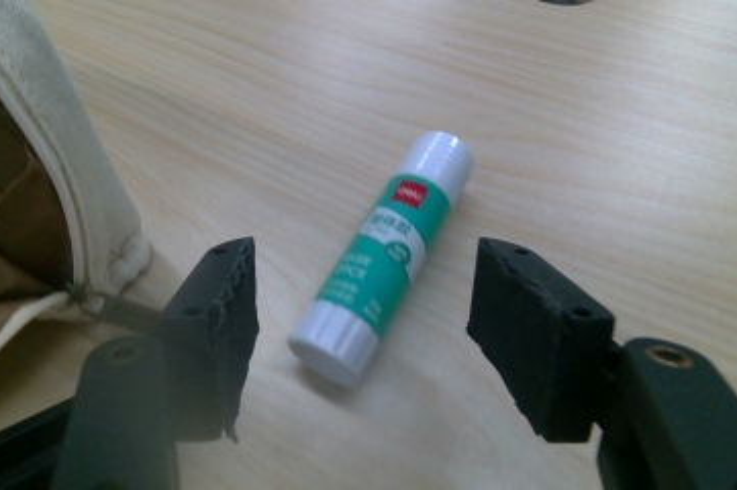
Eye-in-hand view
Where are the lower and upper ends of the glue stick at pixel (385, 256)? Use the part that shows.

(317, 372) and (455, 137)

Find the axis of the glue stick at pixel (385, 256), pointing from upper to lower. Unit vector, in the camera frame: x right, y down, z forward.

x=-0.46, y=0.75, z=-0.47

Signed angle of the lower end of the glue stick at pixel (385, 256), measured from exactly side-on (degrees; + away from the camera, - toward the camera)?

-31

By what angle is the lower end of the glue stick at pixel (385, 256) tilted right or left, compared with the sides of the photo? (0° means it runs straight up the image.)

30 deg left

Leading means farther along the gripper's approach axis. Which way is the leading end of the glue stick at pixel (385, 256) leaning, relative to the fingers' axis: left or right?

right

